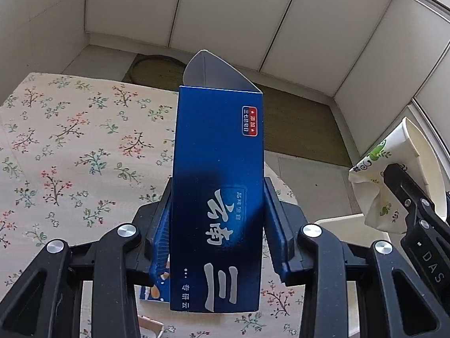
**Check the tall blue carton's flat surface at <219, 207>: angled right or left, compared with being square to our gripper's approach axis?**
Right

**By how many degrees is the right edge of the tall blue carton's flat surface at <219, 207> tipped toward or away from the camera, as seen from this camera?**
8 degrees away from the camera

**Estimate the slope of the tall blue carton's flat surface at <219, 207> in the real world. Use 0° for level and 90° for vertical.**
29 degrees

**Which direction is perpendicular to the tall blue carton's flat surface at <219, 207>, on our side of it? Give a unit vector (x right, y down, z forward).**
(0.16, -0.07, -0.99)

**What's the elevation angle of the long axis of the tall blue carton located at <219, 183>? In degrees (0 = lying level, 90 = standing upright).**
26 degrees

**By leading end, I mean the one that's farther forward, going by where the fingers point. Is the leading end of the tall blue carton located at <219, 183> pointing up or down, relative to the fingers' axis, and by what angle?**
59 degrees up

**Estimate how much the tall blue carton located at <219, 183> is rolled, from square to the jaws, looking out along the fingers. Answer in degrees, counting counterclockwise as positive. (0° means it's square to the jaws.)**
0

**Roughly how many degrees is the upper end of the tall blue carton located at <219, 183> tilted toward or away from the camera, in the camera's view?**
3 degrees away from the camera

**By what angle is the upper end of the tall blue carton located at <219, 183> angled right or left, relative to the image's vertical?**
0 degrees

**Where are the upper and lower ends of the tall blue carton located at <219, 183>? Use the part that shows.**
<220, 50> and <219, 313>

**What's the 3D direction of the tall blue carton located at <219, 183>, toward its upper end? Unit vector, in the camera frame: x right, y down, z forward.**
(0.00, -1.00, 0.09)

